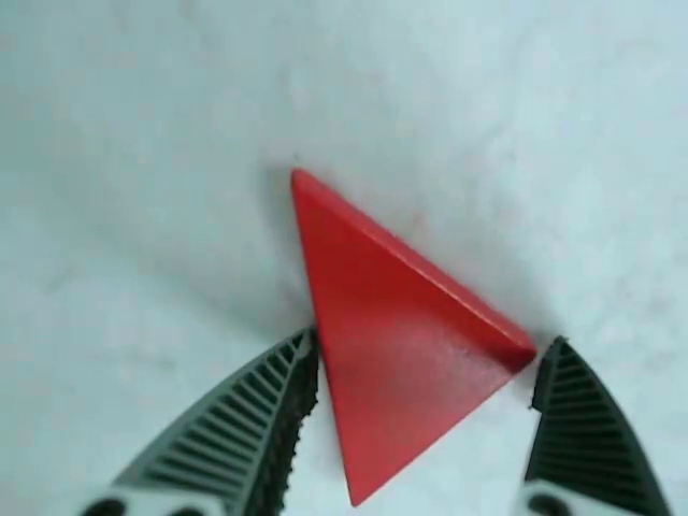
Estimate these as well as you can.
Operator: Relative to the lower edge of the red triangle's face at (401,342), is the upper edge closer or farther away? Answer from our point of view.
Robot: Closer
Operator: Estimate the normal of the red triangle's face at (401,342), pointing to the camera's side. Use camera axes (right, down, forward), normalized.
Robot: [-0.06, 0.44, -0.89]
